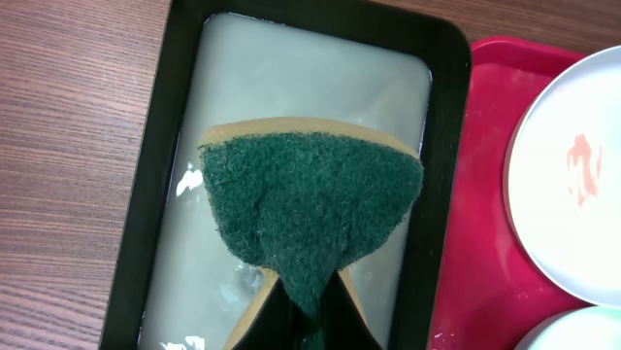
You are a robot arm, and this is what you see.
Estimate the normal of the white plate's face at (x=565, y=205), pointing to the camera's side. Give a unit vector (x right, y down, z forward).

[0.08, 0.00, -1.00]

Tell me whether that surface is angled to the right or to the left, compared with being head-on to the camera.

to the right

